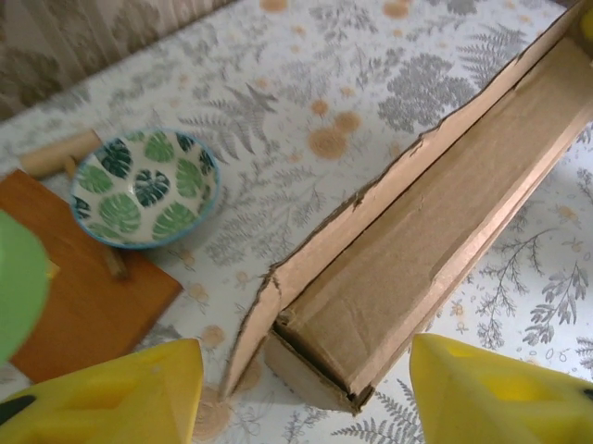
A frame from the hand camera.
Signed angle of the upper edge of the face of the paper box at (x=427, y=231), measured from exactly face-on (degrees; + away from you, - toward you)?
21
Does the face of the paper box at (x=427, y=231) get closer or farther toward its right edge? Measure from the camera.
Farther.
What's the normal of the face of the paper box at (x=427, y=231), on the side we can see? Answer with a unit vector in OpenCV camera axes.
(0.16, -0.34, -0.93)
